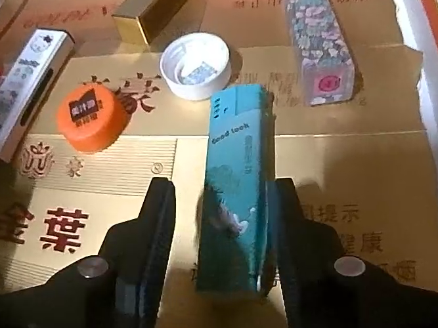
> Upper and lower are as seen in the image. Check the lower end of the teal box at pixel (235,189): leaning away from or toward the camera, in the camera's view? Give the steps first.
Ends: lower (231,294); upper (239,84)
Axis, upper to lower (right, down, forward): (-0.05, 0.91, -0.41)
Result: Toward
